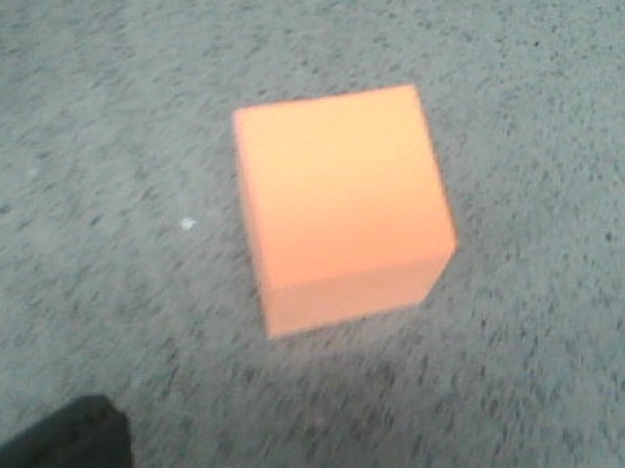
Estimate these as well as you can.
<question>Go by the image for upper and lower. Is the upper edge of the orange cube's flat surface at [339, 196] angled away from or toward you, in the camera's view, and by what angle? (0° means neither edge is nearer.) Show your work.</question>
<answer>Normal (right, down, forward): [0.08, -0.34, -0.94]
Result: 23° away from me.</answer>
